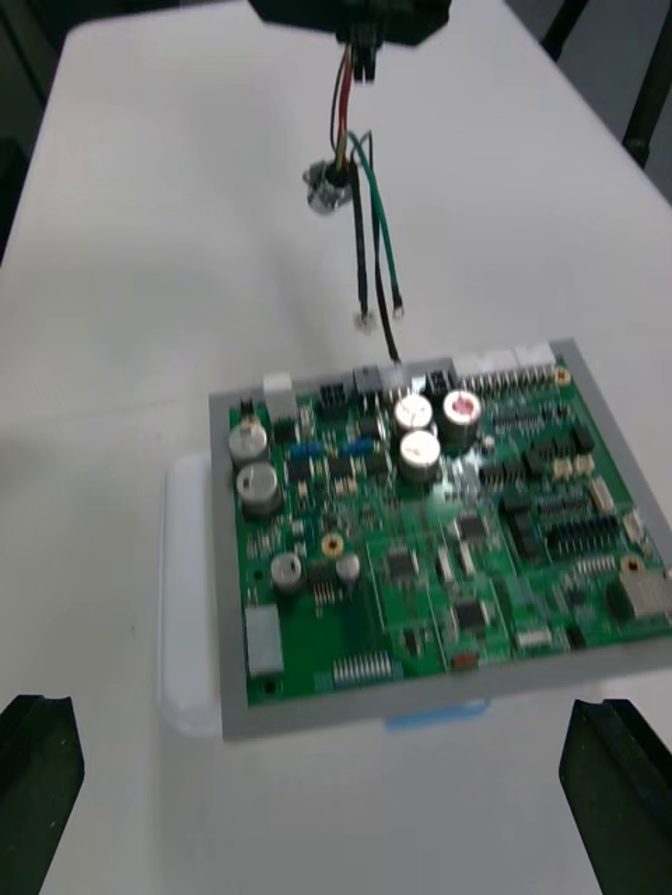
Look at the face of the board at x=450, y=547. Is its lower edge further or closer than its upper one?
closer
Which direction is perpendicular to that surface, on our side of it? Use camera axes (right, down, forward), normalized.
(-0.07, -0.52, -0.85)
